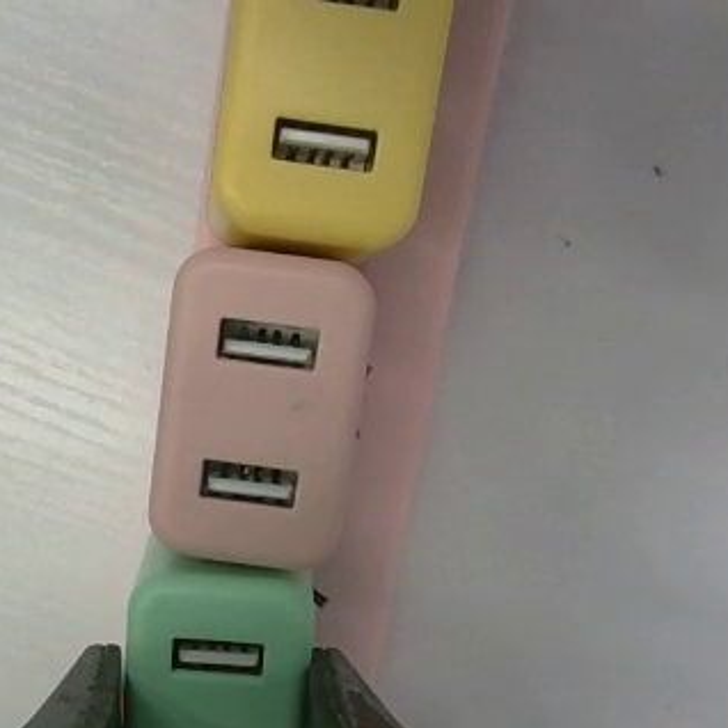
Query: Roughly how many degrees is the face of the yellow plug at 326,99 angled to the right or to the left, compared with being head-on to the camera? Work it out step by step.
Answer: Normal (right, down, forward): [0.13, 0.06, -0.99]
Result: 5° to the right
